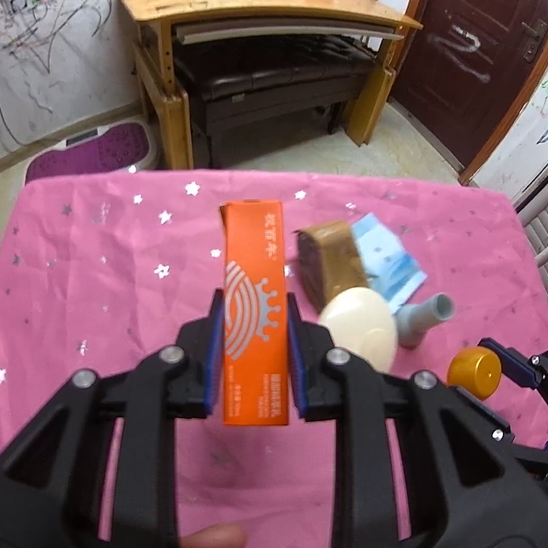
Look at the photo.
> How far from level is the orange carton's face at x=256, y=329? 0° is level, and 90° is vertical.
9 deg
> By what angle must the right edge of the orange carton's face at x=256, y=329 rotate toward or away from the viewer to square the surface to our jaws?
turn it 2 deg away from the viewer
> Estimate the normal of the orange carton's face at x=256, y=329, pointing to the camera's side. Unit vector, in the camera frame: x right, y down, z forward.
[0.05, -0.29, -0.96]
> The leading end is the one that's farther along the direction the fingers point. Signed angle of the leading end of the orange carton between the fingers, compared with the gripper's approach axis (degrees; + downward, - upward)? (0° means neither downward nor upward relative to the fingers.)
-50
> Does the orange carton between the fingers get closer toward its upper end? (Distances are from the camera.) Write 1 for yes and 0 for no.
0
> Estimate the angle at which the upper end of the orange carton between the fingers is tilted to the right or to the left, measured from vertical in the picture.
1 deg left
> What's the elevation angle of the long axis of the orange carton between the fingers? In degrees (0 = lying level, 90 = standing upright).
7 deg
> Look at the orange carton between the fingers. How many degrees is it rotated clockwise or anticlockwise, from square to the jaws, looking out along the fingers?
1 deg anticlockwise
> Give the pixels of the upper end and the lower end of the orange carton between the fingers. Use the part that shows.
x=252, y=200 and x=257, y=426
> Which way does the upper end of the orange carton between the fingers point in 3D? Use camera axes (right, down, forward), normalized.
[-0.04, -0.96, 0.29]
